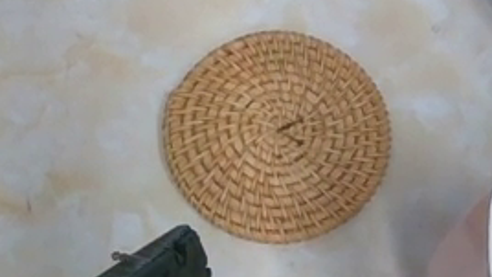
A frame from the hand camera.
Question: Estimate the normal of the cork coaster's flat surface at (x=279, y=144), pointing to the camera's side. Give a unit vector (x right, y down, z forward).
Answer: x=0.05, y=-0.31, z=-0.95

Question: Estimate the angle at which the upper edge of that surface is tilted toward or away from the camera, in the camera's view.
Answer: Away by 18°

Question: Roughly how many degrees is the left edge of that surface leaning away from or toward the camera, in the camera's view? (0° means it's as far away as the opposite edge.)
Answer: Toward by 5°

